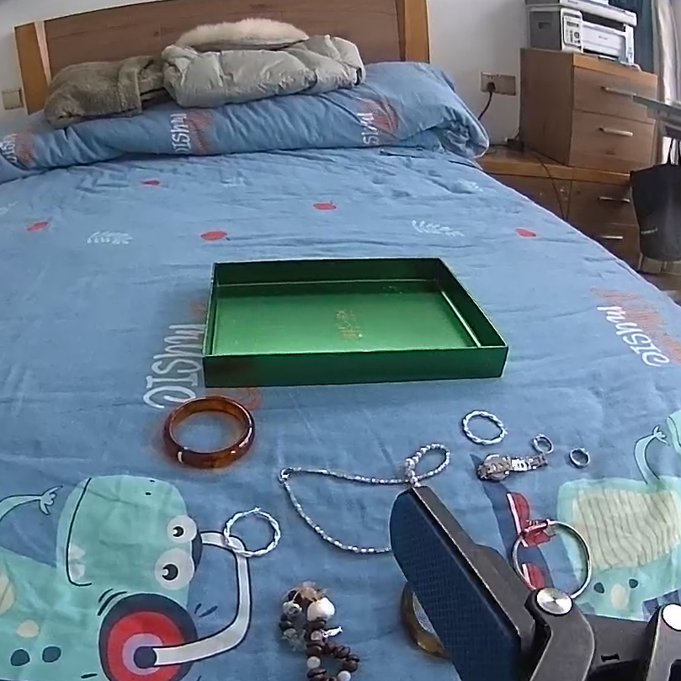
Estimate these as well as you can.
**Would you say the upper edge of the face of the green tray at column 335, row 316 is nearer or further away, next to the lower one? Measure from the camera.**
further away

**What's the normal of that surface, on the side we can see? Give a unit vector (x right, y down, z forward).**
x=0.07, y=-0.84, z=-0.54

